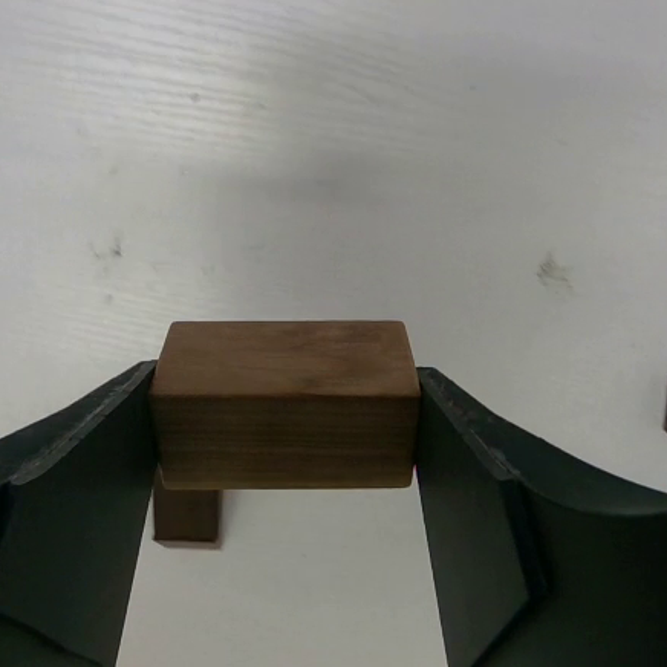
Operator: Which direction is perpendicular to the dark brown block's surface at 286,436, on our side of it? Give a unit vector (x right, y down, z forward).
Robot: [0.02, 0.47, -0.88]
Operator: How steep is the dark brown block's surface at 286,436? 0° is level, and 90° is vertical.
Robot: 8 degrees.
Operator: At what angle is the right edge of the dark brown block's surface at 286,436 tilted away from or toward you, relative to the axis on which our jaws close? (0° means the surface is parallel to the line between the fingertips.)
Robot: 0 degrees.
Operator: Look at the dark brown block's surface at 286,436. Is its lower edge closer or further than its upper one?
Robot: Further.
